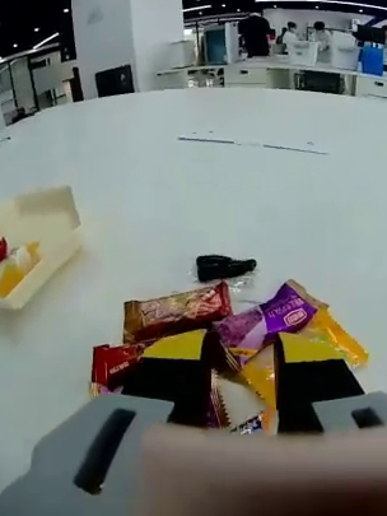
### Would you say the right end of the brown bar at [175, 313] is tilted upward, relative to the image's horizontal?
Yes

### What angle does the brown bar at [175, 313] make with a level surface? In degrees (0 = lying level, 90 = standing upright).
5 degrees

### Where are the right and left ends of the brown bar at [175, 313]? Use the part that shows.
[232, 298] and [119, 326]

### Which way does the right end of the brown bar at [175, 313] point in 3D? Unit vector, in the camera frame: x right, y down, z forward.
(0.96, -0.27, -0.06)

